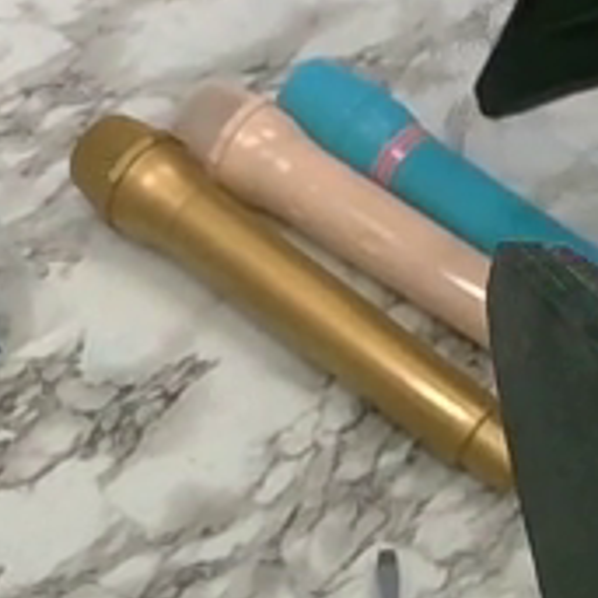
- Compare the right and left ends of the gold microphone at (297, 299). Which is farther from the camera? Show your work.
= Ends: right (524, 471); left (82, 136)
Axis, left to right (right, down, forward): [0.76, 0.57, -0.31]
Result: Left.
